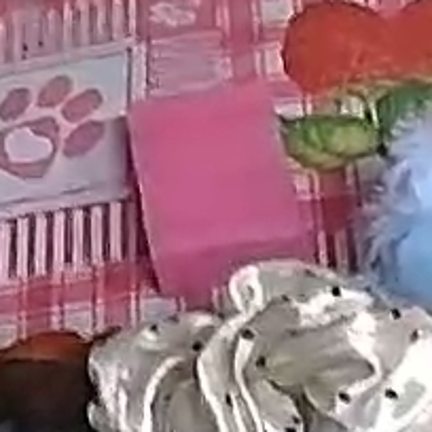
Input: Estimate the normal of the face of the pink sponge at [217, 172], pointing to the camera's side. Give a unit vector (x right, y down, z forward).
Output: [0.02, -0.62, -0.79]
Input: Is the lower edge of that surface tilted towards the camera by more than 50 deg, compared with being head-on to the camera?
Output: nope
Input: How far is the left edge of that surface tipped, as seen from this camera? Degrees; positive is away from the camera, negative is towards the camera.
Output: -2
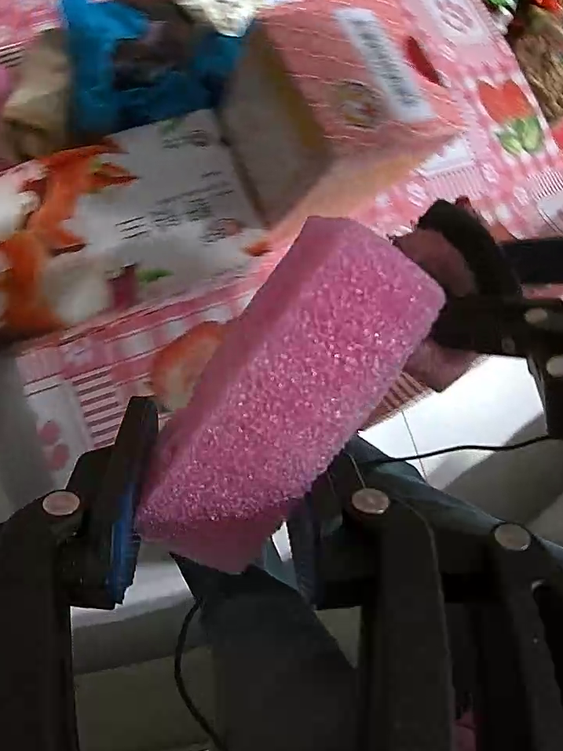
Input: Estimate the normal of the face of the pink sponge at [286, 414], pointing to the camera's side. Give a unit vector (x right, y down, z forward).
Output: [0.07, 0.27, -0.96]
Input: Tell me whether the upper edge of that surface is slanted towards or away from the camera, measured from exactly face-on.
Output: towards the camera
